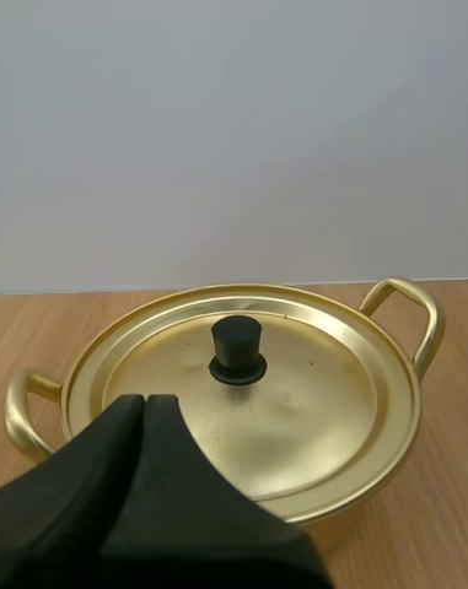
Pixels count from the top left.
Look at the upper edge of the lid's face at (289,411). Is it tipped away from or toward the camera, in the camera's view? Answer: Away.
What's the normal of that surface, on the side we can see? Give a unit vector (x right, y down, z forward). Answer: (0.01, -0.85, -0.52)
